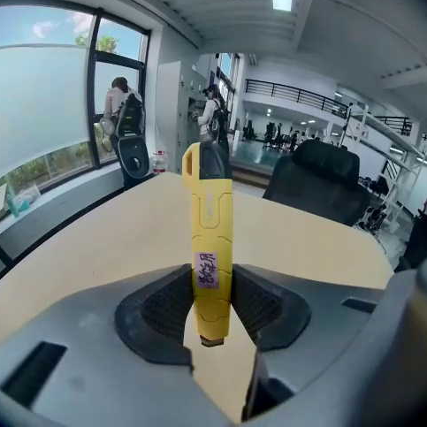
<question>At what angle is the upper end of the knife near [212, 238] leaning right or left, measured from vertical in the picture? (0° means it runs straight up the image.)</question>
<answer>Left by 1 degree</answer>
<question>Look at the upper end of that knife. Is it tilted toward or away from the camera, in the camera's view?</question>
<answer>Toward</answer>
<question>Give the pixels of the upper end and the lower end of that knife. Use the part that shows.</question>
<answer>[210, 142] and [214, 346]</answer>
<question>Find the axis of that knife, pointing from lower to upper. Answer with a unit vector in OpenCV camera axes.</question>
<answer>[-0.02, -1.00, -0.07]</answer>
